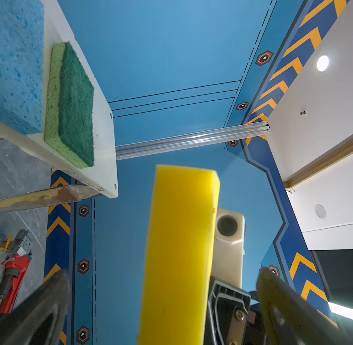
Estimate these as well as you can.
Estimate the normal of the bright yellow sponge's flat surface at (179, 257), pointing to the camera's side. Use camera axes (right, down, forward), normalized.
x=-0.03, y=-0.13, z=-0.99
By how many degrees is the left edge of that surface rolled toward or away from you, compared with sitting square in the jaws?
Away by 6°.
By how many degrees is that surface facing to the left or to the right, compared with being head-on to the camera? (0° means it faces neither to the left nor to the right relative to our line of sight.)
Left by 1°.
